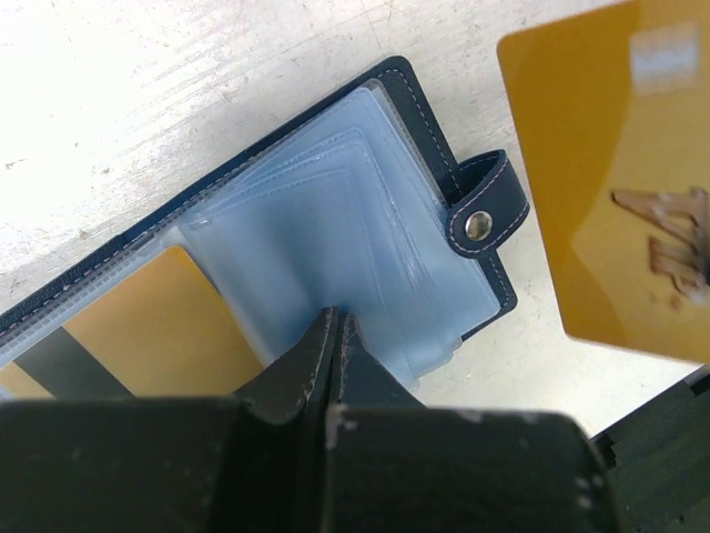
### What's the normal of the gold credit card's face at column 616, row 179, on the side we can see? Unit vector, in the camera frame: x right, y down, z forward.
x=-0.59, y=0.65, z=-0.48

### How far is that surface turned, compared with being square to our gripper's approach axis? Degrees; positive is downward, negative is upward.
3

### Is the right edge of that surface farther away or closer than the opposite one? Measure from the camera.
Closer

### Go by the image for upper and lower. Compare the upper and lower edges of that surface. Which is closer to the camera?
The upper edge

